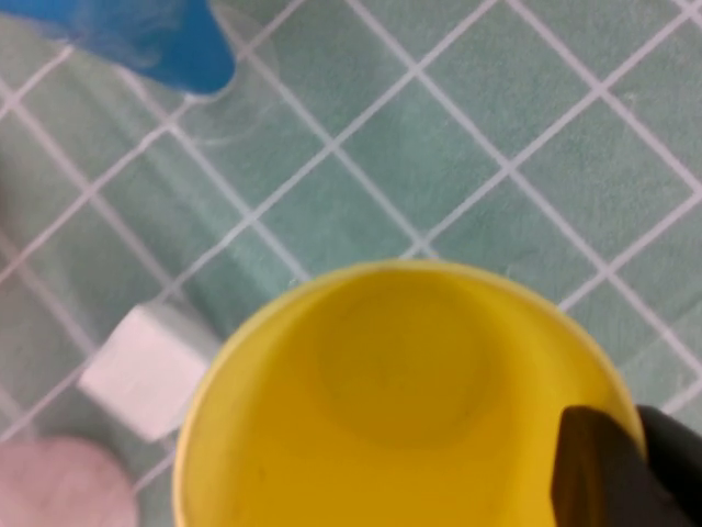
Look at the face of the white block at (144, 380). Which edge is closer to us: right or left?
right

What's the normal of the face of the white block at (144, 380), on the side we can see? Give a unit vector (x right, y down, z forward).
[-0.08, -0.02, -1.00]

